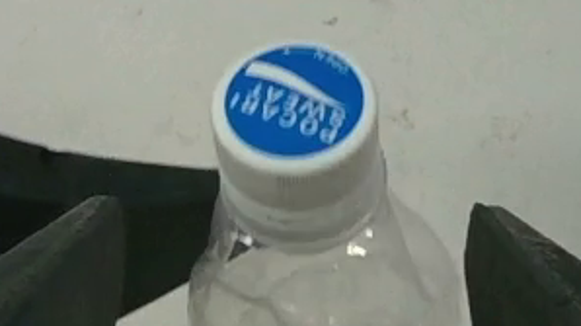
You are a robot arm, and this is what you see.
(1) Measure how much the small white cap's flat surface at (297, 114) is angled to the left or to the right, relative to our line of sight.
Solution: 5 deg left.
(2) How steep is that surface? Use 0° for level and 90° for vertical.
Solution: 18 deg.
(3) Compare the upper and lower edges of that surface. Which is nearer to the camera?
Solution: Lower.
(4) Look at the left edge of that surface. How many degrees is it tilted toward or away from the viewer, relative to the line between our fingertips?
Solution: 4 deg away.
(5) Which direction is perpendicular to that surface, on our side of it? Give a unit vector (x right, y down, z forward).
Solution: x=-0.08, y=-0.53, z=-0.84
